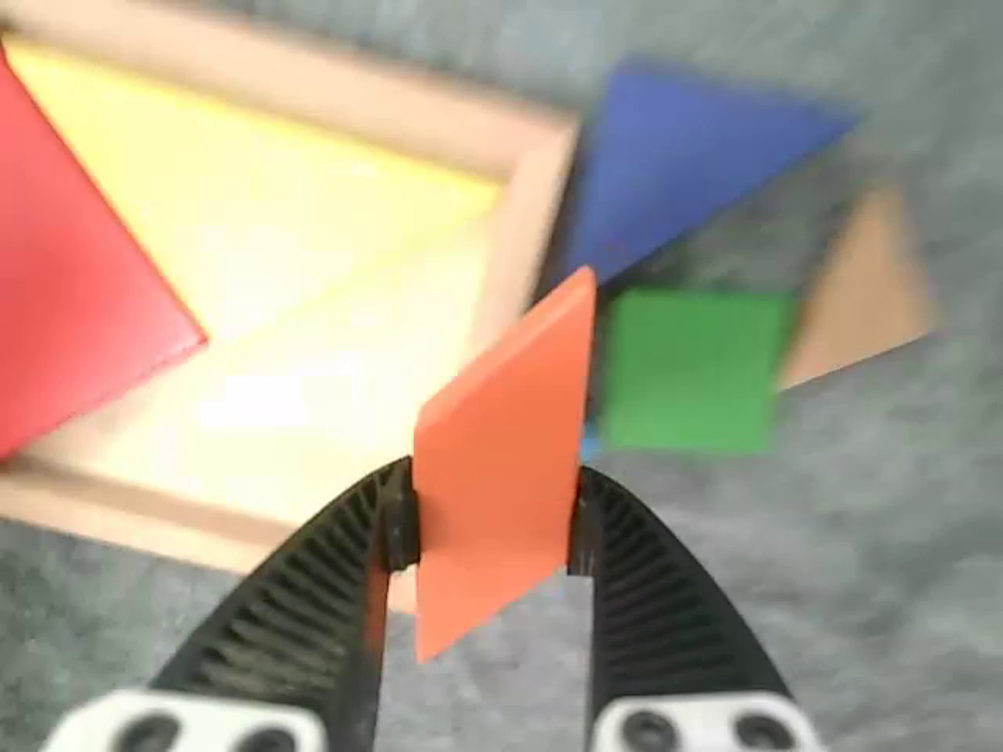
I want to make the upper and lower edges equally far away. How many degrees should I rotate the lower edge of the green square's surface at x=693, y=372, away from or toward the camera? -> Turn it 19° toward the camera.
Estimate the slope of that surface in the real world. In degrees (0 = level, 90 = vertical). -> 2°.
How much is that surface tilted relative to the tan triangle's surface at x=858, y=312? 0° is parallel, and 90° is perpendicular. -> 4°.
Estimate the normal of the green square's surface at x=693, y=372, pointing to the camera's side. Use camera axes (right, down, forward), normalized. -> (-0.02, 0.32, -0.95)
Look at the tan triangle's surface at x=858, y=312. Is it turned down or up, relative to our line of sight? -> Down.
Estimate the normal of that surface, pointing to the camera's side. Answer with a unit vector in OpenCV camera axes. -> (0.06, 0.32, -0.94)
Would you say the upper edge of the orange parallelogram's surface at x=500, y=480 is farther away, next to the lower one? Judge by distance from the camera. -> Nope.
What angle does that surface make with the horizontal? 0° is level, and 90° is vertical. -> 11°.
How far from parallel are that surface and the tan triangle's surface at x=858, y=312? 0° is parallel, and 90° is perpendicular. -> 11°.
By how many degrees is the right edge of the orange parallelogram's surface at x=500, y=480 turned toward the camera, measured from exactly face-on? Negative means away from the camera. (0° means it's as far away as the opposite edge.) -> -4
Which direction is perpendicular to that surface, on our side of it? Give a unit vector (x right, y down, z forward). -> (0.05, 0.50, -0.87)
